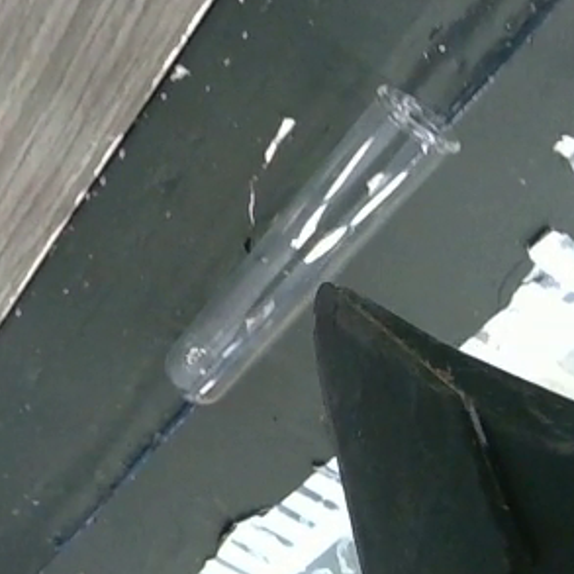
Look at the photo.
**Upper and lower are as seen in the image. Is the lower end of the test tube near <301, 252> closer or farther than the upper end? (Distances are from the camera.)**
farther

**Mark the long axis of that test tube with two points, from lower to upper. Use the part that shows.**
<182, 393> and <424, 106>

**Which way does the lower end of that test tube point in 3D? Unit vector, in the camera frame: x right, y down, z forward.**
x=-0.58, y=0.68, z=0.44

